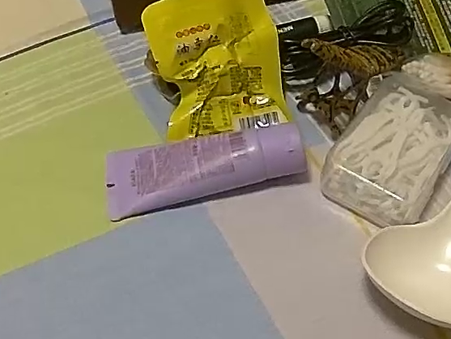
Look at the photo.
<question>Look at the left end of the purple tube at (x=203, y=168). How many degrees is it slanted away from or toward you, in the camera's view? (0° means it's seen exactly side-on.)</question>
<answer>away by 8 deg</answer>
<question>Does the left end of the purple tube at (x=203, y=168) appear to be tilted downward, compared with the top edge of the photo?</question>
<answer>yes</answer>
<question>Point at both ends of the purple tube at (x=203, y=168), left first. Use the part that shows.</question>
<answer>(x=104, y=191) and (x=302, y=145)</answer>
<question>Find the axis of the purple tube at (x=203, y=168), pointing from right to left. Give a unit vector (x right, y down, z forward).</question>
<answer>(-0.97, 0.22, 0.09)</answer>
